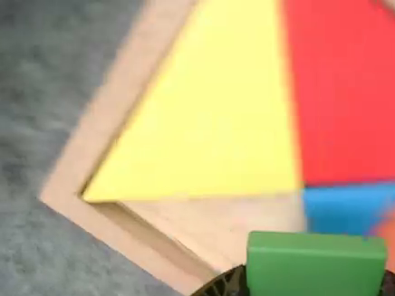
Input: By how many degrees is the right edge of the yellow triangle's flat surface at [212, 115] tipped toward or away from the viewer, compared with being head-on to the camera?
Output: Toward by 12 deg
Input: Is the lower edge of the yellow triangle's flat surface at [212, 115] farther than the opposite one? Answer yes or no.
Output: Yes
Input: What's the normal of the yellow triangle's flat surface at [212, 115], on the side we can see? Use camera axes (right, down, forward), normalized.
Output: [-0.23, 0.37, -0.90]
